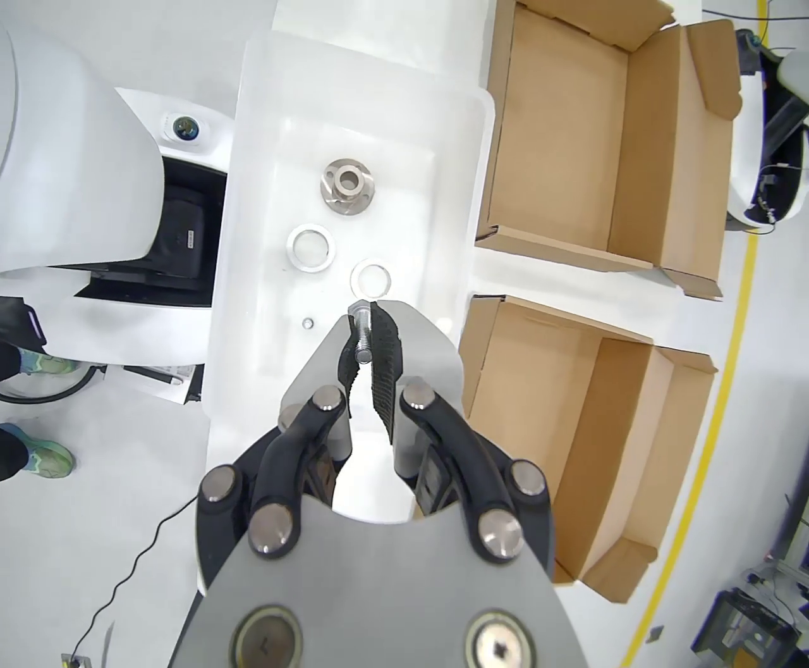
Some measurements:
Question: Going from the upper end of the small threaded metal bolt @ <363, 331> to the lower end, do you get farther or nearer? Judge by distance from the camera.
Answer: Nearer.

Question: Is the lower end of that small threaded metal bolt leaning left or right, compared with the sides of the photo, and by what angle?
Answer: 4° right.

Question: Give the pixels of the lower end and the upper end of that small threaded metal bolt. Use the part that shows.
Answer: <365, 364> and <361, 300>

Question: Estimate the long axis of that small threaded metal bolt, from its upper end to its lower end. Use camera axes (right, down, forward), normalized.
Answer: x=0.10, y=0.96, z=-0.25

